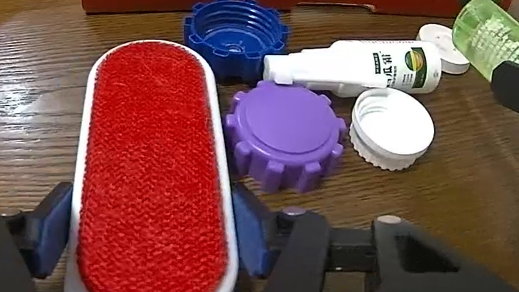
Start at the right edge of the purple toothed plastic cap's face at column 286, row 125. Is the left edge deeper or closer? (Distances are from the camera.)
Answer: Closer
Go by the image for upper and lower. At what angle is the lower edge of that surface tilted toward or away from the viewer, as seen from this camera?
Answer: Toward by 40°
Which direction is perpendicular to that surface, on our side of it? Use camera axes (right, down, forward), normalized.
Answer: (0.15, -0.59, -0.79)
